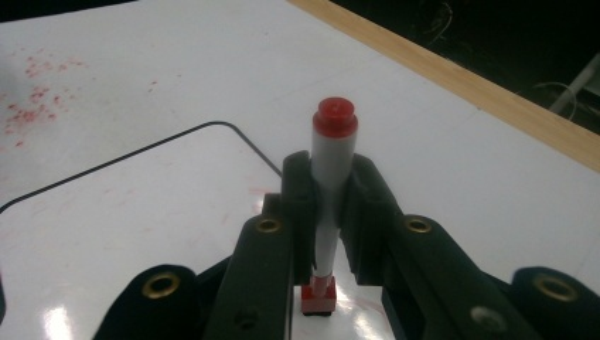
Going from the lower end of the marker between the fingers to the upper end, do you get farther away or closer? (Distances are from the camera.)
closer
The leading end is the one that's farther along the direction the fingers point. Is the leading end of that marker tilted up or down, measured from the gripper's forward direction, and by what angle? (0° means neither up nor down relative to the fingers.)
72 degrees down
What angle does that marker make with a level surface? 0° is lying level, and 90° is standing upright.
78 degrees
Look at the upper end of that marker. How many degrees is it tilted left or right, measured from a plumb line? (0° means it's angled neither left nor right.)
8 degrees left
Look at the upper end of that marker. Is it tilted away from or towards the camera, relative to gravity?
away from the camera
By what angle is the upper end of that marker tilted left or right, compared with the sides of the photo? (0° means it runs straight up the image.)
4 degrees right
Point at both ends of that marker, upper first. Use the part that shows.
337,98 and 321,316
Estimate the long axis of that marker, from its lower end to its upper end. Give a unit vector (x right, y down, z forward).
x=0.00, y=-0.81, z=-0.59
